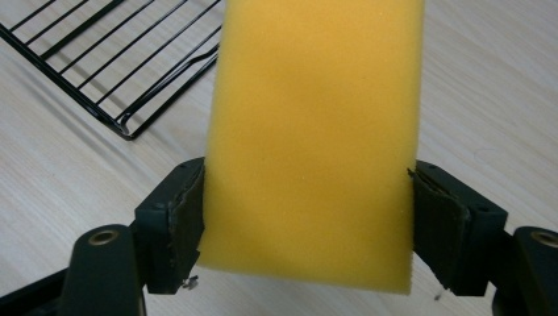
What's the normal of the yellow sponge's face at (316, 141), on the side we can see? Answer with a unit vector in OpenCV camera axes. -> [-0.05, -0.04, -1.00]
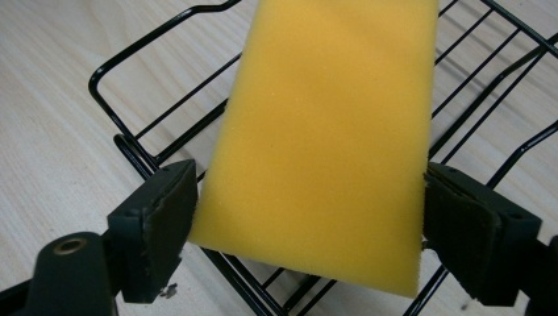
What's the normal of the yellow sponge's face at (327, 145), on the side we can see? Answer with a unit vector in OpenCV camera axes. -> [-0.04, -0.16, -0.99]
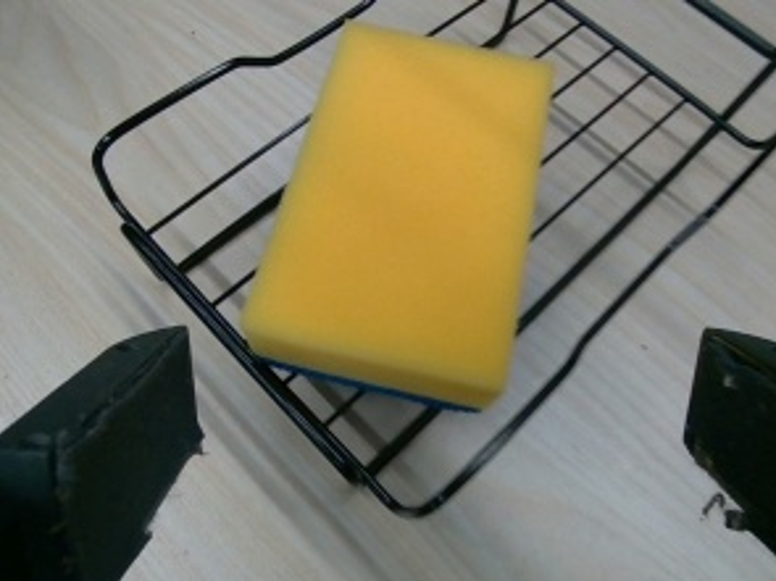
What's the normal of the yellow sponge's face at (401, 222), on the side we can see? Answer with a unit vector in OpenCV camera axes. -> [0.05, -0.41, -0.91]
